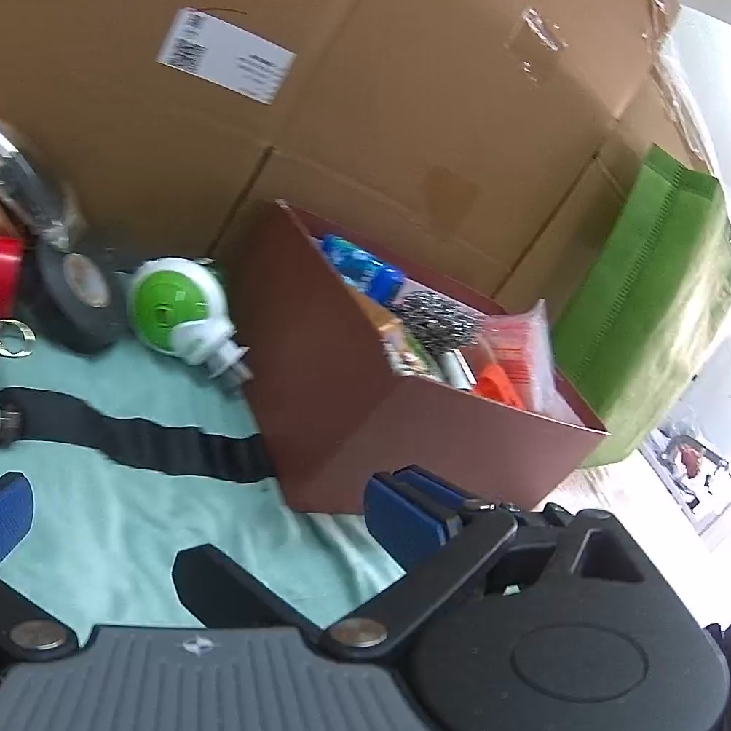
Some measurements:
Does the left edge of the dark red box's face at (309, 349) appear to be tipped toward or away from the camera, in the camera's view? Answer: away from the camera
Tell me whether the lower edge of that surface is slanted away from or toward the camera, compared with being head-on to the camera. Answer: toward the camera
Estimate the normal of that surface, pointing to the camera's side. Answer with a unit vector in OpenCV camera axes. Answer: [-0.71, -0.19, -0.68]
